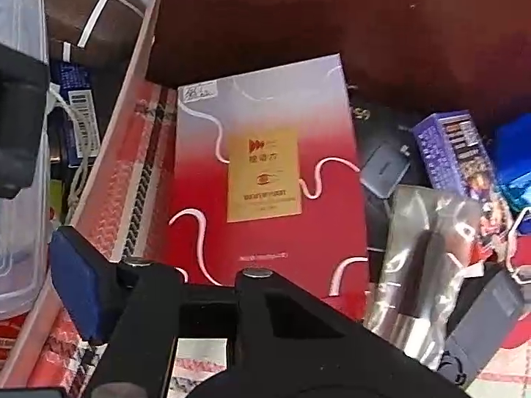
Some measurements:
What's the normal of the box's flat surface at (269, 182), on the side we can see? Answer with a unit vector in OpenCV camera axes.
x=-0.17, y=-0.46, z=-0.87

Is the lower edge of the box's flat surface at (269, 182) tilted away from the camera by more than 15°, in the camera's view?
No.

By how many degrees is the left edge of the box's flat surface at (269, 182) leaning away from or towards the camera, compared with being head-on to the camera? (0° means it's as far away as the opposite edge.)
11° away from the camera.

